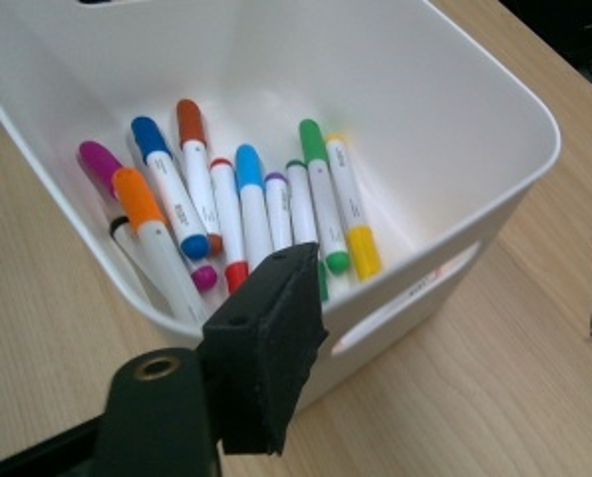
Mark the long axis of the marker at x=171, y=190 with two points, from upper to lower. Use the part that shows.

x=139, y=117 and x=201, y=258

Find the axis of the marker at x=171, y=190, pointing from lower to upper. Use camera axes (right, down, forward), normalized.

[-0.40, -0.72, 0.56]

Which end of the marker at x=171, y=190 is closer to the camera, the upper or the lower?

Lower.

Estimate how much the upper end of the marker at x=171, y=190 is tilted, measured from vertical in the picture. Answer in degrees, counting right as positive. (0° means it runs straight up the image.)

-23

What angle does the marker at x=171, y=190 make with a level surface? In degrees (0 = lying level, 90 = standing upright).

5°.

